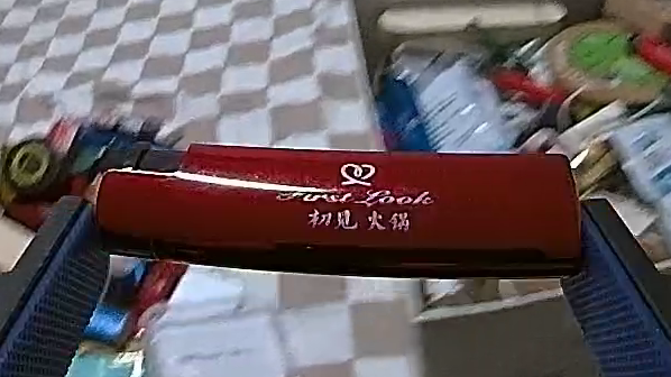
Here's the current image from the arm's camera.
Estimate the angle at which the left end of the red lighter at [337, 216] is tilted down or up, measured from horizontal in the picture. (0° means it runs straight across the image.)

2 degrees up.

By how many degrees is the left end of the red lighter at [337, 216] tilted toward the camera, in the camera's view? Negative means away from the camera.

-2

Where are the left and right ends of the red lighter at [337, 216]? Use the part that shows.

[95, 198] and [580, 218]

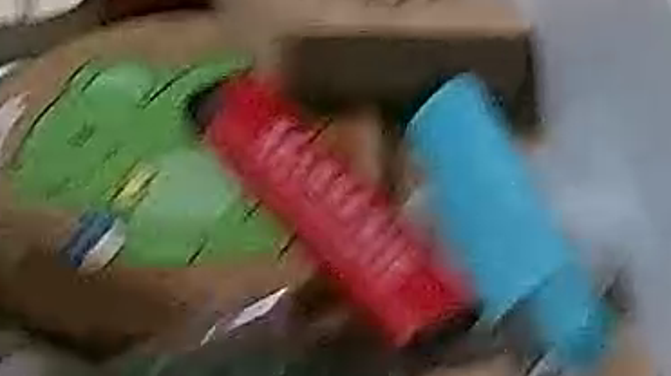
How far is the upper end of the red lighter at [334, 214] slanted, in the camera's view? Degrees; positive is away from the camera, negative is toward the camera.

35

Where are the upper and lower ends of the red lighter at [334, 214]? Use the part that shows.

[215, 90] and [449, 342]

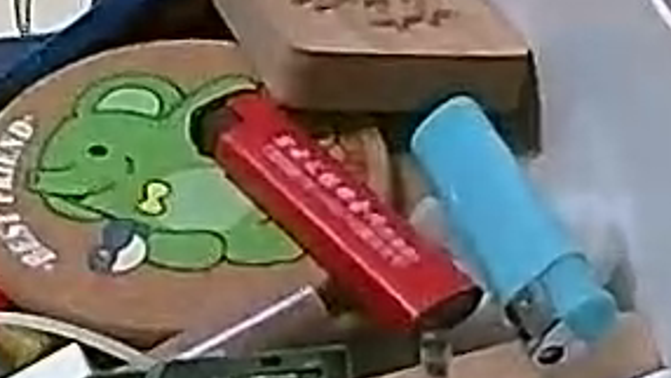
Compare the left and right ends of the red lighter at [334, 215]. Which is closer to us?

Right.

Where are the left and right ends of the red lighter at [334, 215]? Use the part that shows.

[212, 102] and [454, 329]

